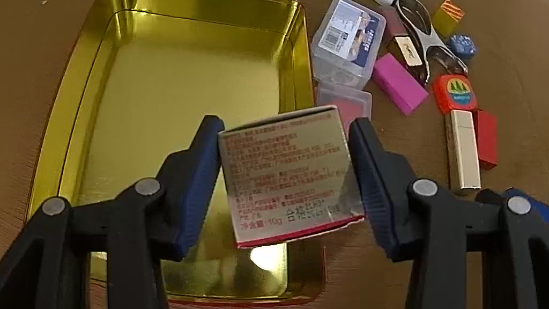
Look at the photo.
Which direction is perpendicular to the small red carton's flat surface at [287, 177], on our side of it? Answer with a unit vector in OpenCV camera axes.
(-0.07, -0.28, -0.96)
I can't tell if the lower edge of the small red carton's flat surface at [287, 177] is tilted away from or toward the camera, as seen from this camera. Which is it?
Toward.
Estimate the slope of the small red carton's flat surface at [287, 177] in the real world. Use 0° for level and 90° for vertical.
14 degrees.
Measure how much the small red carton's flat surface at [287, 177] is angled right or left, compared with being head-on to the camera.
Left by 2 degrees.
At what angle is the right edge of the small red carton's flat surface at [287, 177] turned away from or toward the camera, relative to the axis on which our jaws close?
Toward by 3 degrees.
